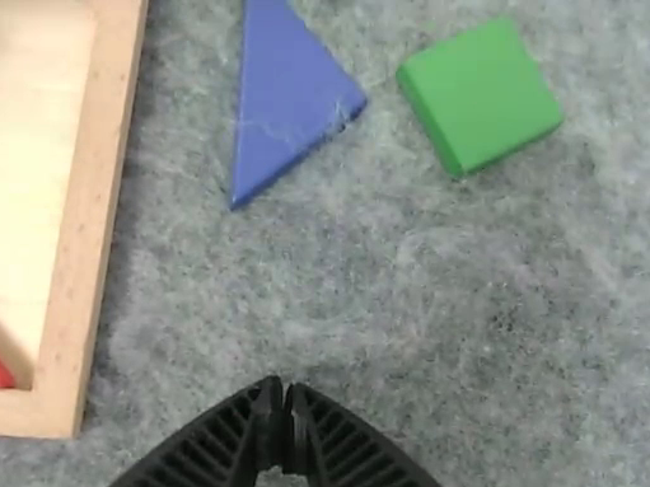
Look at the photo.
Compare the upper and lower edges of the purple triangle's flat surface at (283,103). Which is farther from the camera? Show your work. Normal (right, down, forward): [0.20, -0.23, -0.95]
Result: Upper
